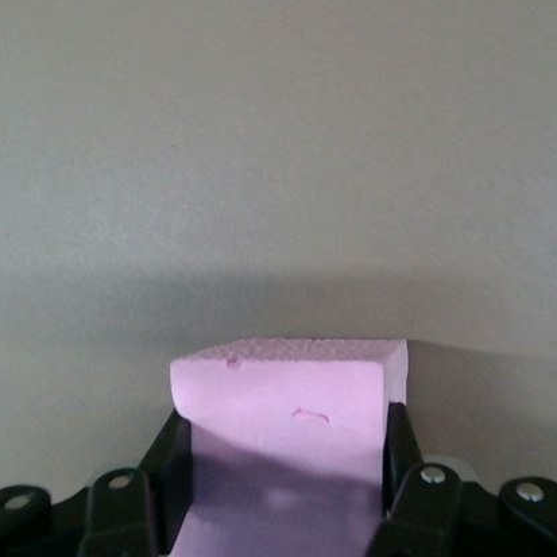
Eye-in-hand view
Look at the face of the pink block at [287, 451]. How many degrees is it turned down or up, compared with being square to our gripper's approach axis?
6 degrees up.

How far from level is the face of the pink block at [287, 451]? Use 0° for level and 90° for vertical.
7 degrees.

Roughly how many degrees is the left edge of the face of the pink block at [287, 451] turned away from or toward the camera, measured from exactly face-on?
14 degrees away.

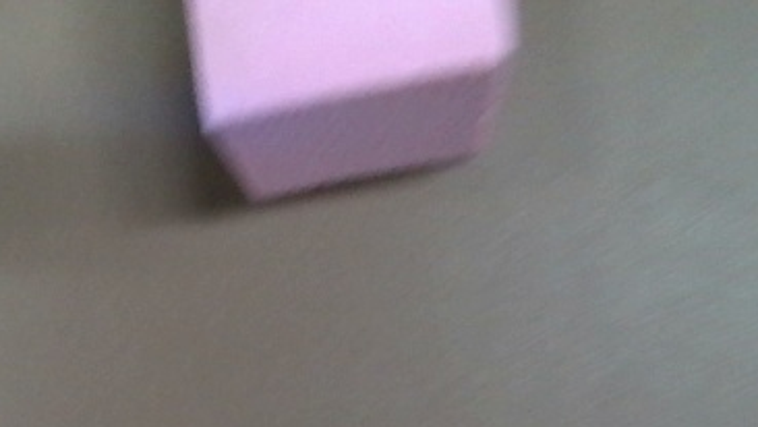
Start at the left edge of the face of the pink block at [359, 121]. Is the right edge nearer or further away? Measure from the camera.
Further away.

